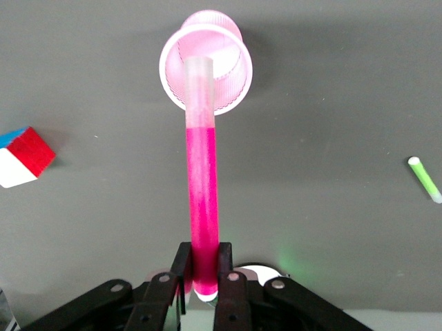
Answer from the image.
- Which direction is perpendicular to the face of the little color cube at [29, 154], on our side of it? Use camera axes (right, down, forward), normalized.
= x=0.94, y=-0.24, z=-0.23
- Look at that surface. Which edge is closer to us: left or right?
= the left edge
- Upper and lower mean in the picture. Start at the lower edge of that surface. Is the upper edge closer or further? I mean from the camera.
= further
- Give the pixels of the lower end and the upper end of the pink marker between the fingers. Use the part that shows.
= [207, 301] and [197, 56]
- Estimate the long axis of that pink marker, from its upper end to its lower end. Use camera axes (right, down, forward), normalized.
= x=0.04, y=1.00, z=0.05
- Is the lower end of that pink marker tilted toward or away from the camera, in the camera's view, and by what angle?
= away from the camera by 7 deg
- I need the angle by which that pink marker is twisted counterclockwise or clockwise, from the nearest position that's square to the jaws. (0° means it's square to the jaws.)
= counterclockwise by 1 deg
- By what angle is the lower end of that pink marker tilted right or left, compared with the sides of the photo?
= right by 2 deg
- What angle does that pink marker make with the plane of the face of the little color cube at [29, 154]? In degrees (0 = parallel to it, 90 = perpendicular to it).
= 13 deg
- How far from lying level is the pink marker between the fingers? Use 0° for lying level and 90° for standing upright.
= 35 deg
